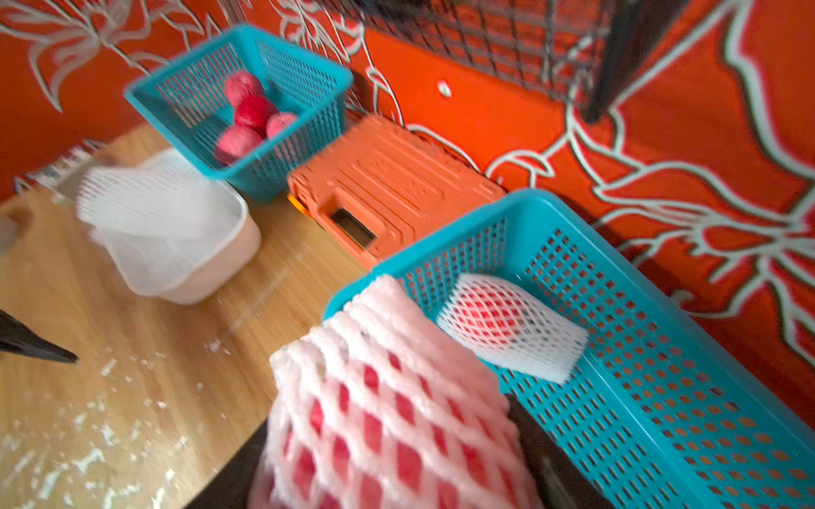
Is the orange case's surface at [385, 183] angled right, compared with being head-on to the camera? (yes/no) No.
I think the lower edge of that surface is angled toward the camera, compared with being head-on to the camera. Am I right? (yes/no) Yes.
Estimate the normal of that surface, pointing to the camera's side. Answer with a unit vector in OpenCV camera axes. [-0.08, -0.51, -0.86]
